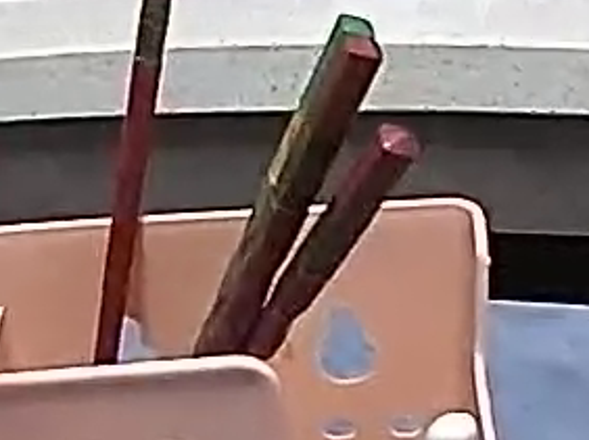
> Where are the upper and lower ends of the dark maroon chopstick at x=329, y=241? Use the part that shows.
x=407, y=128 and x=252, y=354
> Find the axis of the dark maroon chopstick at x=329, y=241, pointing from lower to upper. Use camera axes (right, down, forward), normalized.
x=0.36, y=-0.57, z=-0.74
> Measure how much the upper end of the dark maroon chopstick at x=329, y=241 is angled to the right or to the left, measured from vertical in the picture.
35° to the right
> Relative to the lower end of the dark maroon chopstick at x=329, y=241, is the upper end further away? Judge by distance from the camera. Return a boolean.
False
